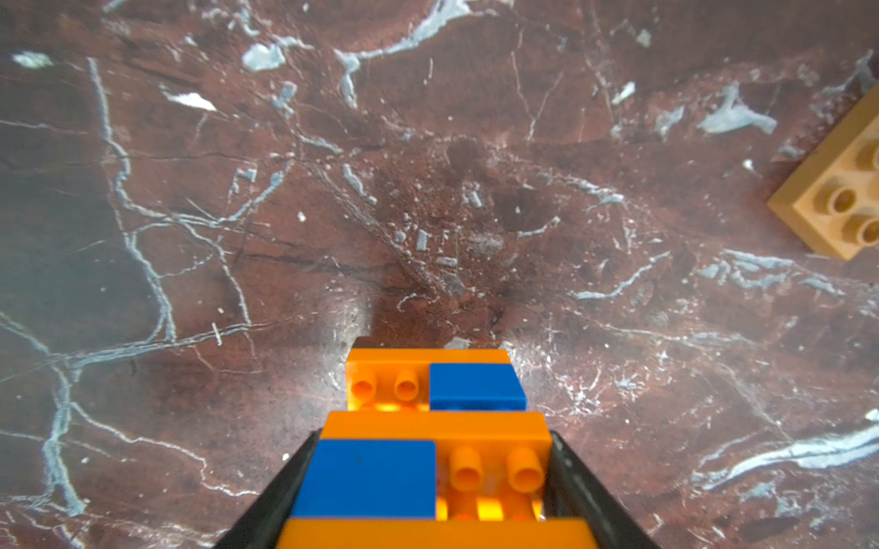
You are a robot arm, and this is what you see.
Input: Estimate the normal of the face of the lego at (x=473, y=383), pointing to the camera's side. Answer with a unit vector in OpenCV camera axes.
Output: x=-0.01, y=-0.91, z=-0.42
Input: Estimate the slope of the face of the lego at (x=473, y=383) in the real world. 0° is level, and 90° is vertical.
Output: 83°
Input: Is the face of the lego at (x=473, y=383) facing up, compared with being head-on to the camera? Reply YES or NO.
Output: YES
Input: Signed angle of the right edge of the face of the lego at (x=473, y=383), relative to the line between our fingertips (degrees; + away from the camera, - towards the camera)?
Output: -1
